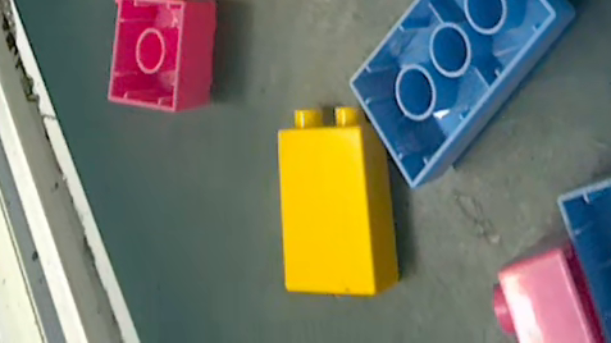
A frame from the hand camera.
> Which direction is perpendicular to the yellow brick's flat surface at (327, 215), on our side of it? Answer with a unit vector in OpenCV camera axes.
(-0.54, 0.15, -0.83)
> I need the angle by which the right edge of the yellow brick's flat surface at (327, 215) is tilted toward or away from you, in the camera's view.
32° toward
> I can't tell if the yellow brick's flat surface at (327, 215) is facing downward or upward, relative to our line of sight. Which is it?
down
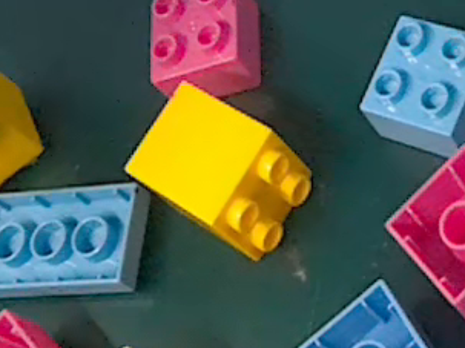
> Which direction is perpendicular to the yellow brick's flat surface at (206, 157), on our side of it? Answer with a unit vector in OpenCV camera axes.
(-0.48, -0.40, -0.78)
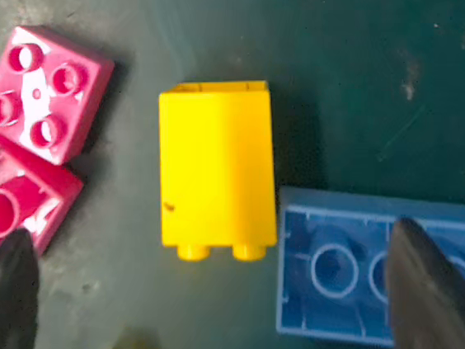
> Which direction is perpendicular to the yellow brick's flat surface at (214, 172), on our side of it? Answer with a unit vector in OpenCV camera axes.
(-0.08, 0.23, -0.97)
